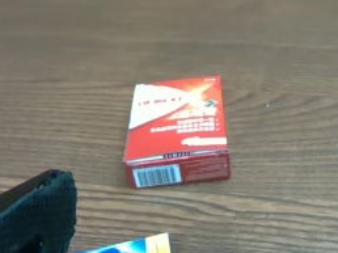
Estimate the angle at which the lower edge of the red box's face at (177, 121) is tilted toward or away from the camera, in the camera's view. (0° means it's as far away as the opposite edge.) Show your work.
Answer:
Normal (right, down, forward): x=-0.15, y=-0.75, z=-0.65
Result: toward by 50°
